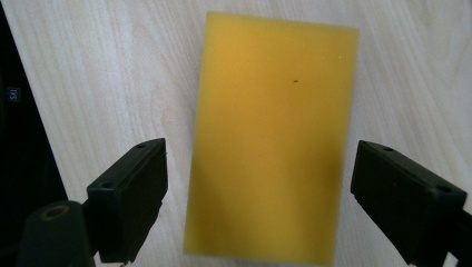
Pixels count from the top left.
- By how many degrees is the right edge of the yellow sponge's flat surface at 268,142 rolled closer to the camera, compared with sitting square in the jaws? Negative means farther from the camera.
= 0
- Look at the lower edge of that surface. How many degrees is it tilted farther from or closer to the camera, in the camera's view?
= 4° farther.
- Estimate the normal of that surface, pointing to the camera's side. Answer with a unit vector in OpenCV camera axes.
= x=0.01, y=0.02, z=-1.00
